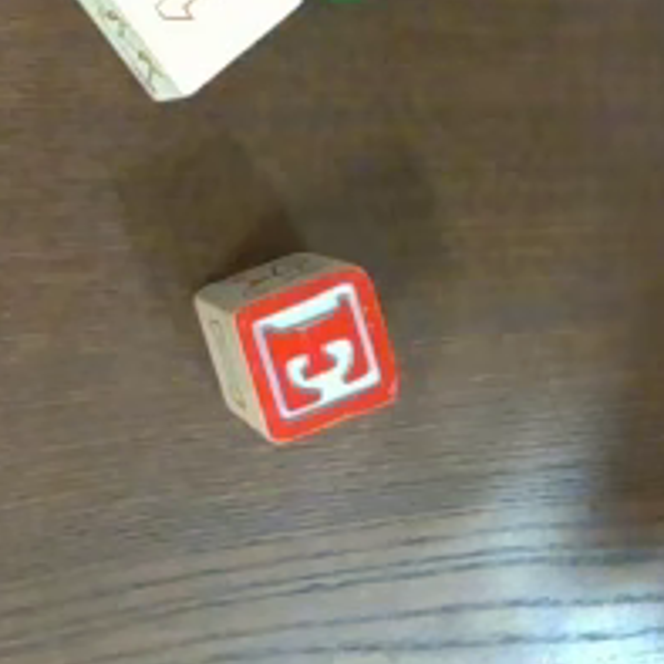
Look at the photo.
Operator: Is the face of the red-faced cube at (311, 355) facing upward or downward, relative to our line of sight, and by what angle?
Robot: 12 deg down
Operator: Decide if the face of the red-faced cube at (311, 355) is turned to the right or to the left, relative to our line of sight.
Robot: Right
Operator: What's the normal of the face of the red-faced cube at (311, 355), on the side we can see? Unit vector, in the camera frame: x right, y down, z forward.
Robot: (0.36, 0.17, -0.92)
